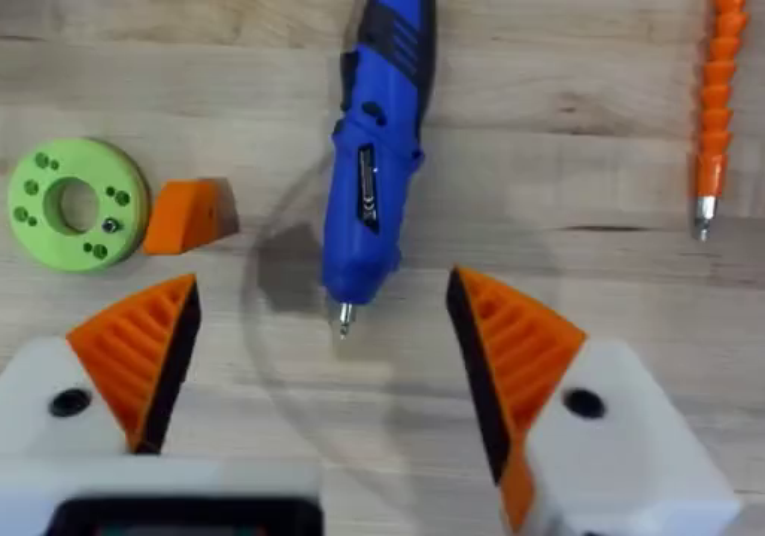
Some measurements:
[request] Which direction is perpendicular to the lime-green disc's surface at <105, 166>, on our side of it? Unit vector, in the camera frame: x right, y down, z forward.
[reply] x=0.07, y=0.14, z=-0.99
